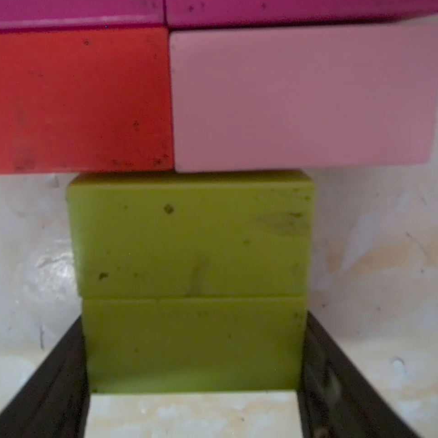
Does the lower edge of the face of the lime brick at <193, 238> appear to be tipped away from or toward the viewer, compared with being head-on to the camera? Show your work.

Normal (right, down, forward): x=0.12, y=0.39, z=-0.91
Result: Away

